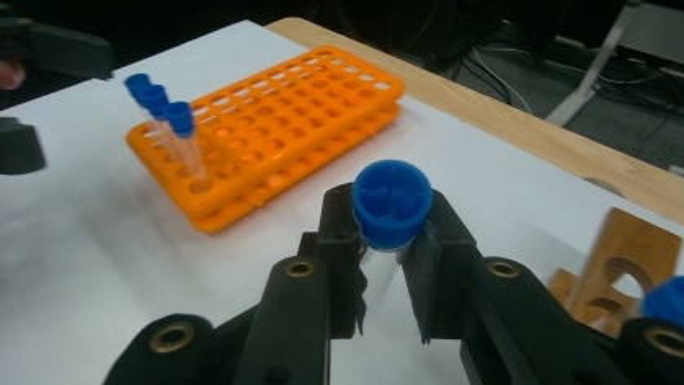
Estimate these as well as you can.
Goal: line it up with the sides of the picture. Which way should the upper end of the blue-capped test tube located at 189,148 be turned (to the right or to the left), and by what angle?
Turn it 18 degrees right.
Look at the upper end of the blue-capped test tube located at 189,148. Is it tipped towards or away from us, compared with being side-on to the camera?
Towards.
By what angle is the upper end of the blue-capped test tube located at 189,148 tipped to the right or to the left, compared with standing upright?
4 degrees right.
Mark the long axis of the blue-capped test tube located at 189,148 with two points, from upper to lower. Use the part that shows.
174,102 and 203,191
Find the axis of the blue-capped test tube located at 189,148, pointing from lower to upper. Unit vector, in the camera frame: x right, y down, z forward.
x=0.07, y=-0.66, z=-0.75
